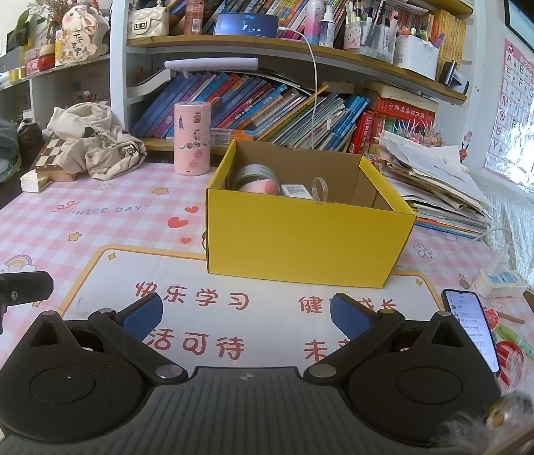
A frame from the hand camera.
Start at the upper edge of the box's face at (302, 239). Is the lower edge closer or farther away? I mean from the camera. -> farther away
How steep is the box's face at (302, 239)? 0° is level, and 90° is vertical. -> 89 degrees
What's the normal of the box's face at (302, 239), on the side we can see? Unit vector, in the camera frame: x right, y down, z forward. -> (-0.02, 0.56, -0.83)
